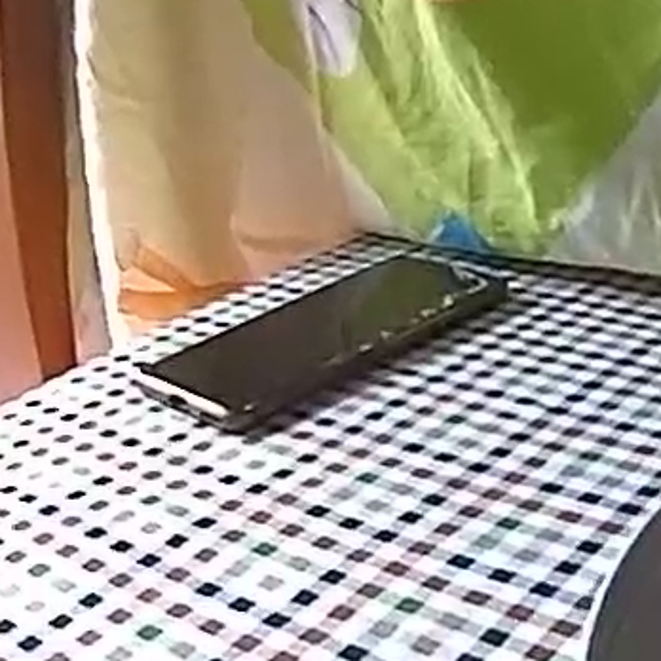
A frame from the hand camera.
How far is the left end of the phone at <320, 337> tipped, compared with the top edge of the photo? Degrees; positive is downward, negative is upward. 23
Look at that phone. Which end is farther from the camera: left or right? The right end.
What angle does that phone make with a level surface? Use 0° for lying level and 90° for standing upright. 1°.
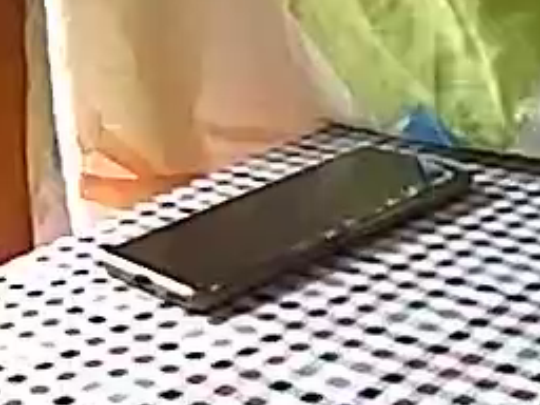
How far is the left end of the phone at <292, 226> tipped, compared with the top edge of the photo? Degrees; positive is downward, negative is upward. 22
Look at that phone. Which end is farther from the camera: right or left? The right end.
